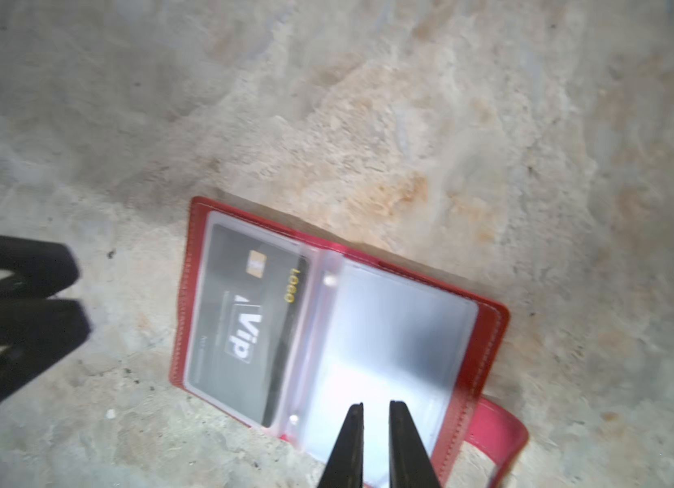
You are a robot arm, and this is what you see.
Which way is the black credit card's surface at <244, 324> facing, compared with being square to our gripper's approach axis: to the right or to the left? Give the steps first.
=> Normal (right, down, forward): x=-0.42, y=0.04, z=-0.91
Fingers: x=0.12, y=-0.39, z=0.91
Result: Left
